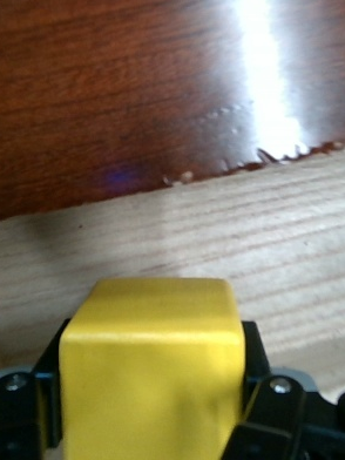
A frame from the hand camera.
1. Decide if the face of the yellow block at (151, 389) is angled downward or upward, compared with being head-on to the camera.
down
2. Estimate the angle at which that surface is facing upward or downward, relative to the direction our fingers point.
up by 4°
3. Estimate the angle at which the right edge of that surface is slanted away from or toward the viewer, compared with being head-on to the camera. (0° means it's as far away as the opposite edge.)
toward by 6°
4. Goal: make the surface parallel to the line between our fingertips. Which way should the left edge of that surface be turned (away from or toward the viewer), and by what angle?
turn it toward the viewer by 1°
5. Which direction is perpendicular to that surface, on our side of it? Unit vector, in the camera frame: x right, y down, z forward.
(-0.06, 0.16, -0.99)
